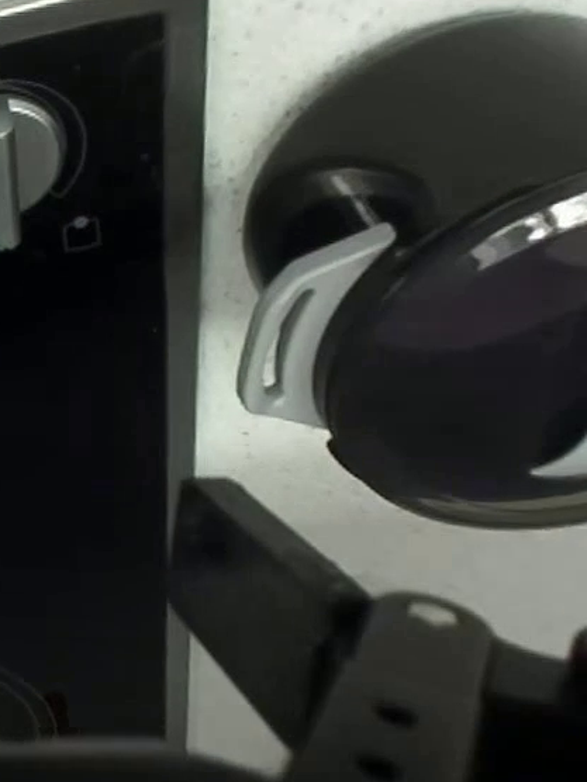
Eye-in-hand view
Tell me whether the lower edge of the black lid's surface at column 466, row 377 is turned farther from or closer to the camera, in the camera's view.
Farther from the camera.
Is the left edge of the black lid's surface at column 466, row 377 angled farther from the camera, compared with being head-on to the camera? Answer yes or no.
No.
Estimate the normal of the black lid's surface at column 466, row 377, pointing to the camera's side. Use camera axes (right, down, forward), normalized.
[0.18, 0.65, -0.74]
